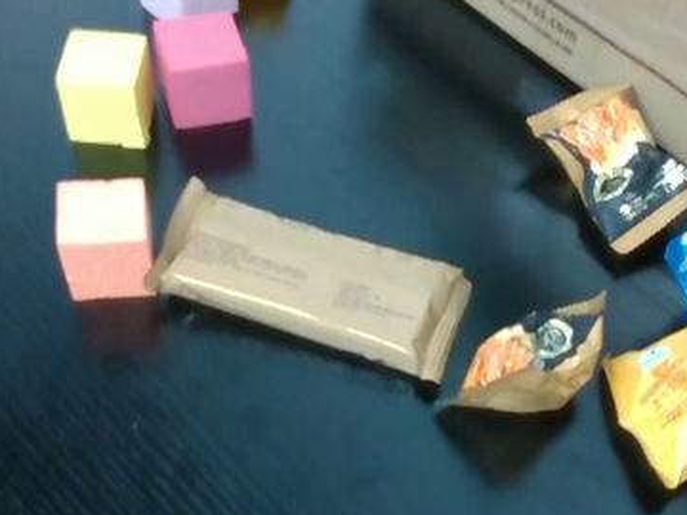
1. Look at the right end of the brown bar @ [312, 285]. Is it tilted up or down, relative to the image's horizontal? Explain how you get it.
Ends: right [458, 332]; left [161, 234]
Result: Down
